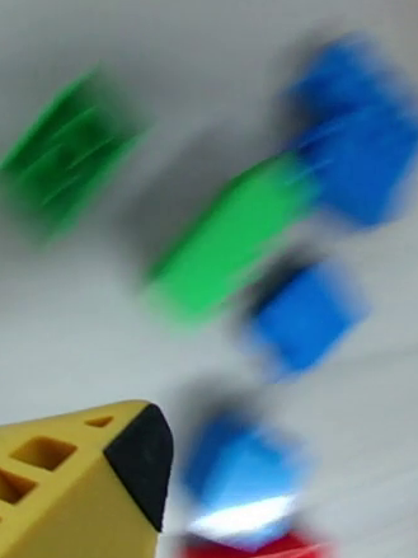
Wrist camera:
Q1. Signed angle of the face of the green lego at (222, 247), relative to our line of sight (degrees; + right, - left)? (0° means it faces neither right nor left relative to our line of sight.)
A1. 23

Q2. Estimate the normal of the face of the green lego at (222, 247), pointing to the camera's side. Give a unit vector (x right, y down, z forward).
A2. (0.36, 0.03, -0.93)

